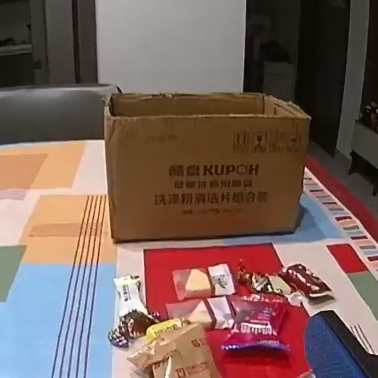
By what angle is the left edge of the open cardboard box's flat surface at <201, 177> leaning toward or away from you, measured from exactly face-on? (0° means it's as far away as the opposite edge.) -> 11° toward me
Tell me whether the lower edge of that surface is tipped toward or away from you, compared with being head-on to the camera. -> away from me
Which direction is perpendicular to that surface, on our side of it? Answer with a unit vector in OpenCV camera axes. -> [0.15, 0.42, -0.89]
